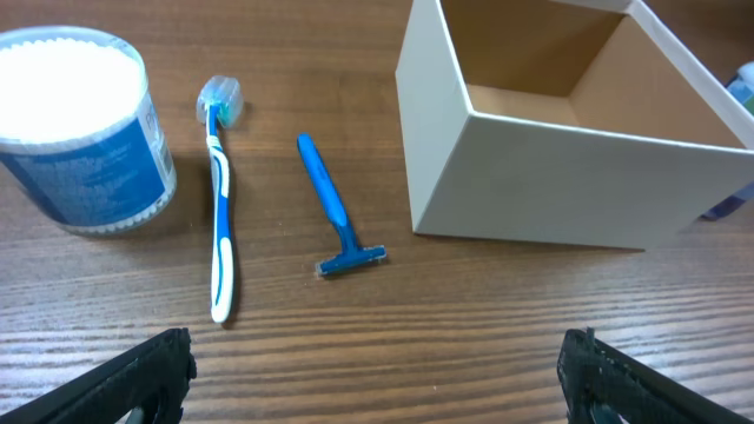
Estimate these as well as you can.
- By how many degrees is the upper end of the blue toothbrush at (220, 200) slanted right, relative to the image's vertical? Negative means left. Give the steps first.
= Ends: upper (215, 75); lower (225, 321)
Result: -2
